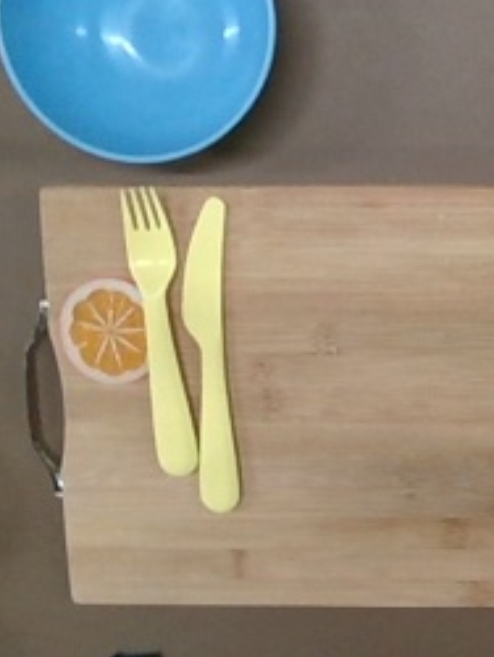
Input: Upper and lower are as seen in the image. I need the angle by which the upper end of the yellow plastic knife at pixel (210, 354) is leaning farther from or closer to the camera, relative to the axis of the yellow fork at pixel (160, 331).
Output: 1 degree closer to the camera.
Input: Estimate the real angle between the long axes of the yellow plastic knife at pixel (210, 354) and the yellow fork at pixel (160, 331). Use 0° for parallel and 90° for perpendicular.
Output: 3 degrees.
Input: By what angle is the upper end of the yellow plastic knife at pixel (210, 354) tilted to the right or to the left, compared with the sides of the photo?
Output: 5 degrees to the left.
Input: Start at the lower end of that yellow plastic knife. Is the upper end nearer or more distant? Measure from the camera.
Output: Nearer.
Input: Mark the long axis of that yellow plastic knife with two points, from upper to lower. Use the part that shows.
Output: (198, 198) and (223, 511)
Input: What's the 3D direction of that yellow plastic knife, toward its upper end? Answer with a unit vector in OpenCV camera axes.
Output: [-0.07, -0.98, -0.19]
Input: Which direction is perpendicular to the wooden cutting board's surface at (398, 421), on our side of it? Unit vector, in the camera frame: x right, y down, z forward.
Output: [-0.26, 0.21, -0.94]
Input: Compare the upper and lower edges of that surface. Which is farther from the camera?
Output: The lower edge.
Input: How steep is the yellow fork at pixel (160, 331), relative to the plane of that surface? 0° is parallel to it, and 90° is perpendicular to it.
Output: 1 degree.
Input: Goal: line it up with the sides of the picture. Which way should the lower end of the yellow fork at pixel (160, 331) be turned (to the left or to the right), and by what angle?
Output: Turn it 8 degrees to the left.
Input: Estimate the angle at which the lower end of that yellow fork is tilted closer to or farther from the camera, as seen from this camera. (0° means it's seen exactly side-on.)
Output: 10 degrees farther from the camera.
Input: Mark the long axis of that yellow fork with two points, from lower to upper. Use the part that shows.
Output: (179, 475) and (141, 187)
